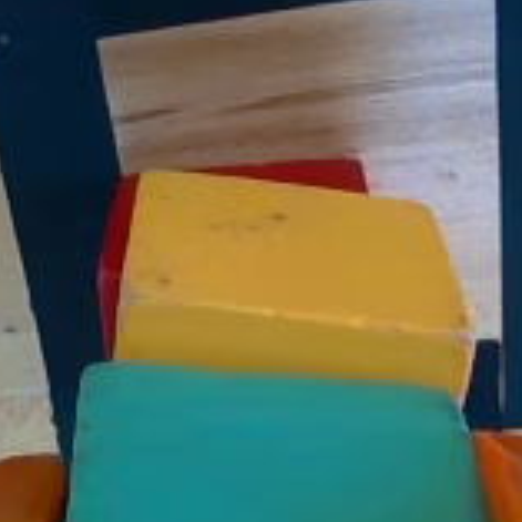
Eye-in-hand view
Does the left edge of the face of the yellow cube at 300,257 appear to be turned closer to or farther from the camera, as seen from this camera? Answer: closer
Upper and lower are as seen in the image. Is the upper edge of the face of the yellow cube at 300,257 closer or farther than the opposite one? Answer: farther
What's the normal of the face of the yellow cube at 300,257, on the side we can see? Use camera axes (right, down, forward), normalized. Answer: x=0.15, y=-0.87, z=-0.47
